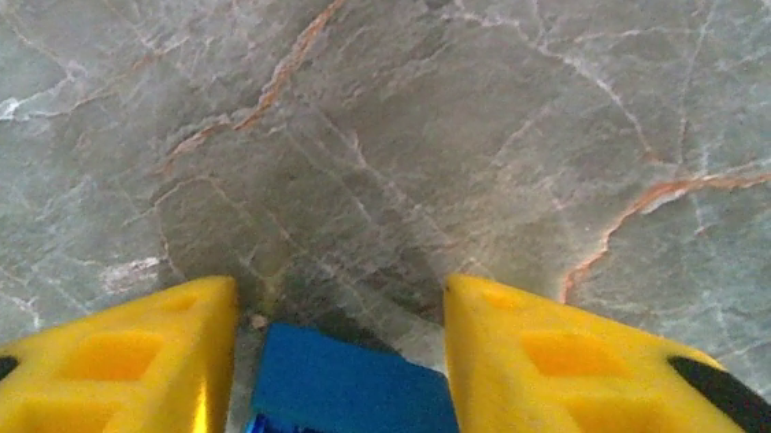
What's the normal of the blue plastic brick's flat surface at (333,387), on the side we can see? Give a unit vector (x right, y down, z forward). (0.21, -0.78, -0.59)
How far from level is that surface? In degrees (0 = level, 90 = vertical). 76 degrees
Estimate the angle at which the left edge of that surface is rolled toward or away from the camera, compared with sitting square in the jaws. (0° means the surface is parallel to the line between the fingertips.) 10 degrees toward the camera
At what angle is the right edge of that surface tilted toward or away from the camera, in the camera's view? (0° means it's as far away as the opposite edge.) 12 degrees away from the camera
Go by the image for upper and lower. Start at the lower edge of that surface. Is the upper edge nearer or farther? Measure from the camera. farther
